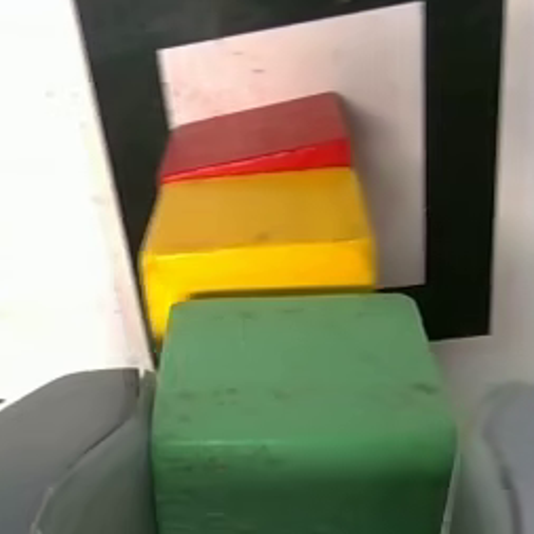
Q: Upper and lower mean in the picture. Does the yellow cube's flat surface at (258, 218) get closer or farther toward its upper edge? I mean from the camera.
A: farther
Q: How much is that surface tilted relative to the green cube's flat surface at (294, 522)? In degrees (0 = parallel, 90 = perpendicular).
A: 85 deg
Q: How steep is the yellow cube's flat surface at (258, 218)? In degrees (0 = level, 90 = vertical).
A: 89 deg
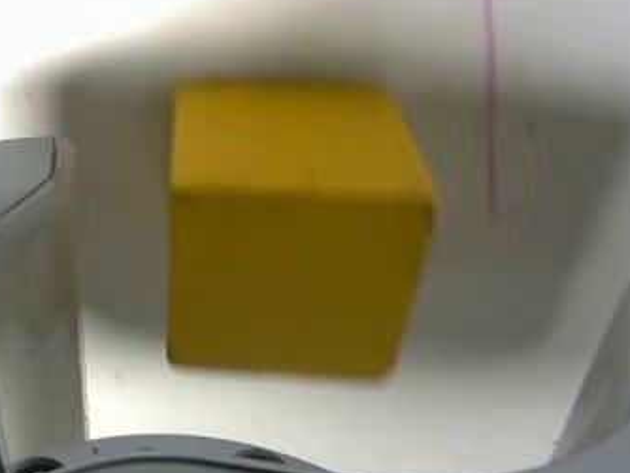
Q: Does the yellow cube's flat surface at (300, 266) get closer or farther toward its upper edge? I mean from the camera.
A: closer
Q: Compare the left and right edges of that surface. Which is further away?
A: the right edge
